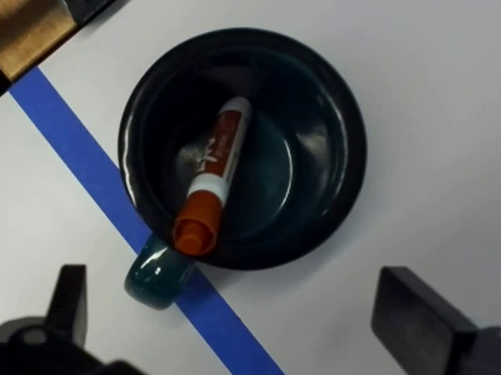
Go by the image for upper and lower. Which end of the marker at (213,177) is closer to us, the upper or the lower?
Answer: The lower end
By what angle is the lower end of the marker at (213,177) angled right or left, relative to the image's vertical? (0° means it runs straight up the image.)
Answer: 19° left
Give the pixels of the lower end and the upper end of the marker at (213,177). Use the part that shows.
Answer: (187,255) and (241,97)
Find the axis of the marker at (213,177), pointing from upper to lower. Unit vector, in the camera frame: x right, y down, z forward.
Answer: x=-0.13, y=0.57, z=-0.81
